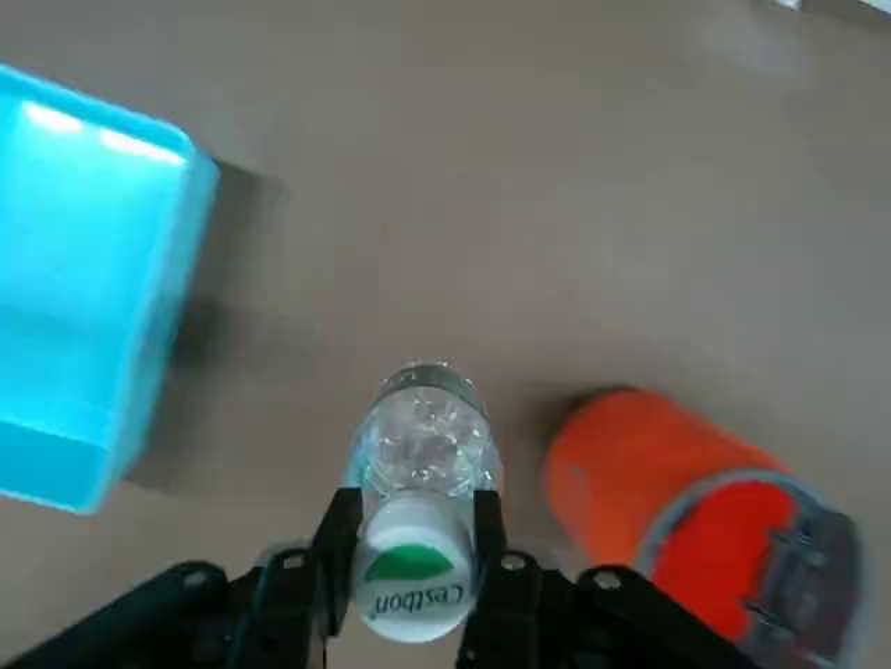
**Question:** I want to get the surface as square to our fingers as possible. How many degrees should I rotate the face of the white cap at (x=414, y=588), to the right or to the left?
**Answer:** turn it 1° left

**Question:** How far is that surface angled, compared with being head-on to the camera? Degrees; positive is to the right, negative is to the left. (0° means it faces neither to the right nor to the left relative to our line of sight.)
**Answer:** -4

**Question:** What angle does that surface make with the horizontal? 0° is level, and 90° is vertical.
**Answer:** 7°

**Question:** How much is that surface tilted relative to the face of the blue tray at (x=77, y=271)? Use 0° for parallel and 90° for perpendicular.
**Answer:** 7°

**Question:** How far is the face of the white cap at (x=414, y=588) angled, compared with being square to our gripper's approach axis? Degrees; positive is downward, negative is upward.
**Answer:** 6

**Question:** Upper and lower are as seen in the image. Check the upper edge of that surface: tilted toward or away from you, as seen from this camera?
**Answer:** toward

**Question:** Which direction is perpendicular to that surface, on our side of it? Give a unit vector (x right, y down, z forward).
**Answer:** (0.00, 0.21, -0.98)

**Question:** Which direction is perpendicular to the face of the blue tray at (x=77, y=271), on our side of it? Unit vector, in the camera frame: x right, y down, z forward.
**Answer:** (0.11, 0.16, -0.98)

